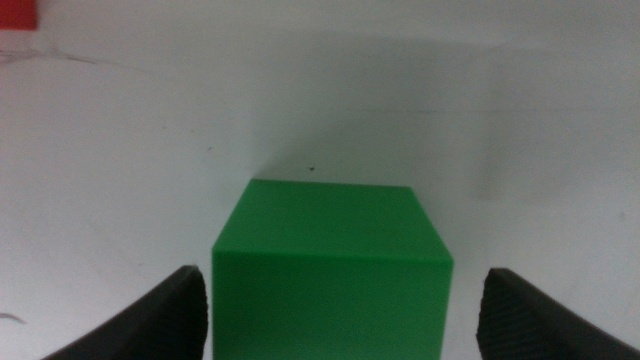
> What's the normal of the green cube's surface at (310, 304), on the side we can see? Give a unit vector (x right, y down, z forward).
x=0.03, y=0.25, z=-0.97
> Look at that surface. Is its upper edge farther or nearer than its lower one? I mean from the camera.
nearer
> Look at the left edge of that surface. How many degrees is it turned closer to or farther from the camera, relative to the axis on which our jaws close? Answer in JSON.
{"direction": "closer", "degrees": 2}
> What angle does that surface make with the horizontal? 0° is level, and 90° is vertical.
6°
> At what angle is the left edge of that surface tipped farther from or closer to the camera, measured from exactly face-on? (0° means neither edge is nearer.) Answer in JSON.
{"direction": "closer", "degrees": 1}
